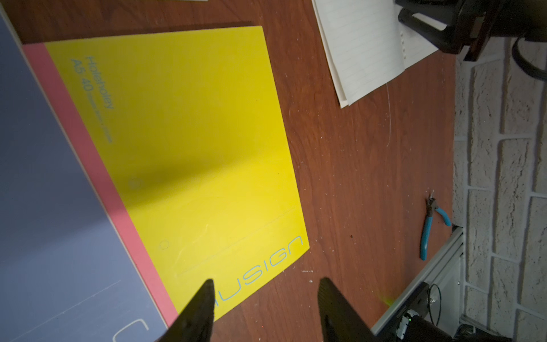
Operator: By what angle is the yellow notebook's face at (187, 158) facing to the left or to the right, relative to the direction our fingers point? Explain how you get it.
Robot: Normal (right, down, forward): x=0.51, y=0.11, z=-0.85
Fingers: x=-0.02, y=-0.44, z=0.90
Result: Right by 31°.
